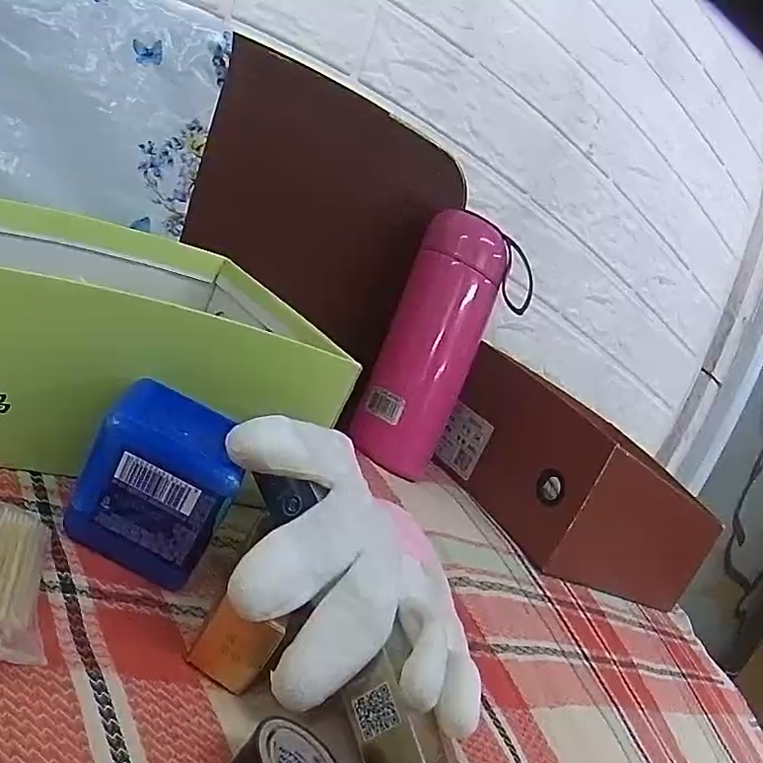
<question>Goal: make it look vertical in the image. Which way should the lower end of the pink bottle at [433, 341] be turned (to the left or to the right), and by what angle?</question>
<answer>Turn it 21 degrees right.</answer>
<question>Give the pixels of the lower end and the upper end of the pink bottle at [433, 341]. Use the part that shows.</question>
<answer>[381, 467] and [476, 214]</answer>
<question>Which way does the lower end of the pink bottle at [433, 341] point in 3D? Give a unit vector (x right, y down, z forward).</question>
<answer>[-0.41, 0.91, -0.03]</answer>
